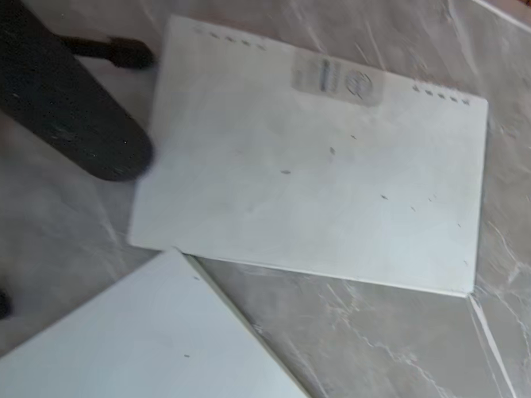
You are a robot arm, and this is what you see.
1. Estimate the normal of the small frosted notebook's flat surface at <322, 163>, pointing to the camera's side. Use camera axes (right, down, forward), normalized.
(-0.25, -0.41, -0.88)
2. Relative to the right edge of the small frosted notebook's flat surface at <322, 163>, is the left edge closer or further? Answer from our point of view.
further
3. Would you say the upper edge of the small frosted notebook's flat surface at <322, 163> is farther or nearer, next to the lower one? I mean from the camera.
farther
